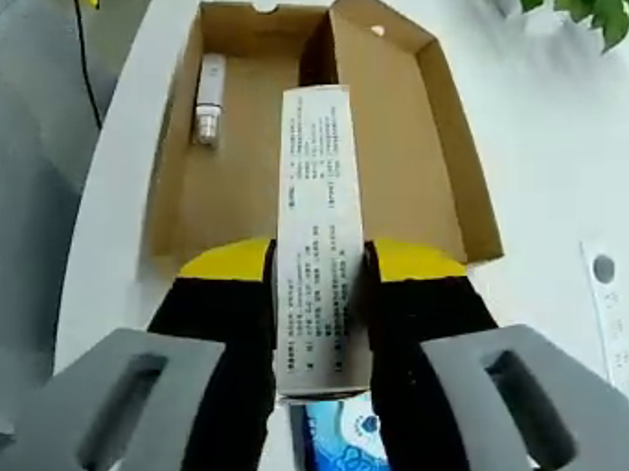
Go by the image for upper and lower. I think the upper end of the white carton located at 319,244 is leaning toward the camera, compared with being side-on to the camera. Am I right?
No.
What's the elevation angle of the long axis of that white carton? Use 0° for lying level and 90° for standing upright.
4°.
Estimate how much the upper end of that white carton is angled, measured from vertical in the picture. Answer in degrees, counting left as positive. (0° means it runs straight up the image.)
0
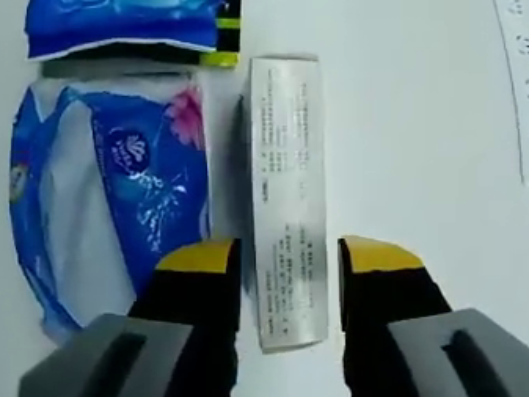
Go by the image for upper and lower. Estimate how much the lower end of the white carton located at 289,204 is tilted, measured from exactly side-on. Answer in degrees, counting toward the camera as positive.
-8
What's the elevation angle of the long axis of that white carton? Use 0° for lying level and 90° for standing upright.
0°.
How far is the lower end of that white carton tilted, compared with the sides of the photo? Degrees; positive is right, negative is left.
1
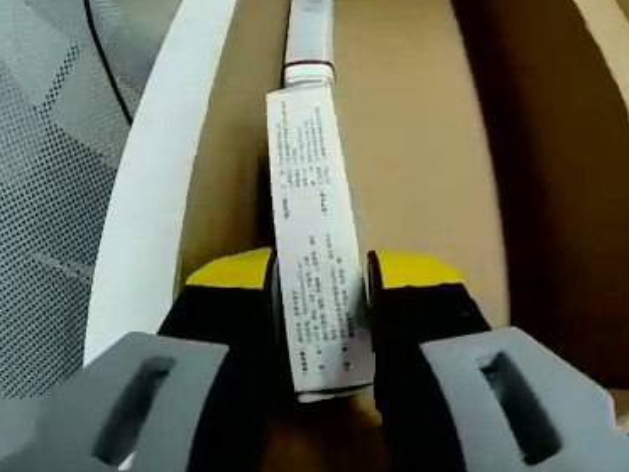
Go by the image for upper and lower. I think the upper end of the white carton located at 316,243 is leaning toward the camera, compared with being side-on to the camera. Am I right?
No.
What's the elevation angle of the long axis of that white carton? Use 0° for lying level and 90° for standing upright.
5°.
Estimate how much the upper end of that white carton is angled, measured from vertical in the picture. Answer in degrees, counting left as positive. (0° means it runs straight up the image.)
6
